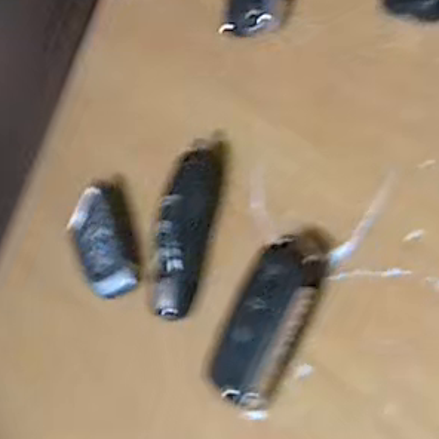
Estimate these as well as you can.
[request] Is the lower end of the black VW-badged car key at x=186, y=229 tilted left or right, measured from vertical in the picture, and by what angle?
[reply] left by 12 degrees
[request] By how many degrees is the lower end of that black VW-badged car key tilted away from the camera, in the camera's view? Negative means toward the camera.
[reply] -5
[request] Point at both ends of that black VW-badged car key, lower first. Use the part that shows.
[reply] x=166, y=318 and x=206, y=138
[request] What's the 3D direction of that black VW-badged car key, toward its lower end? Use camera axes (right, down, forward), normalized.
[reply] [-0.22, 0.97, -0.11]
